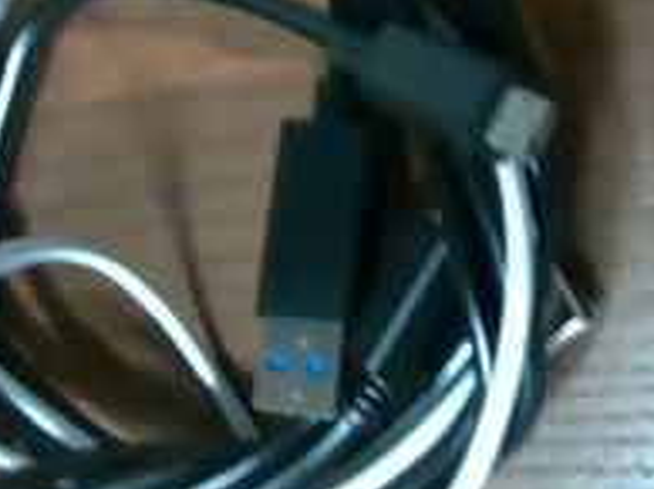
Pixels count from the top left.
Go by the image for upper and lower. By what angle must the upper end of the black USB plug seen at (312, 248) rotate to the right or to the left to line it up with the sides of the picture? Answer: Turn it left by 6 degrees
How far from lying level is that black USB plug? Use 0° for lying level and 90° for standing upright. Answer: 14 degrees
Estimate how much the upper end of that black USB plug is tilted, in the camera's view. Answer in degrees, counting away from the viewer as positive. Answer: -1
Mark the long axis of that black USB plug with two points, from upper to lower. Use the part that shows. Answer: (329, 82) and (296, 414)
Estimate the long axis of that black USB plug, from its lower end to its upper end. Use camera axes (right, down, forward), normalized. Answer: [0.10, -1.00, -0.01]
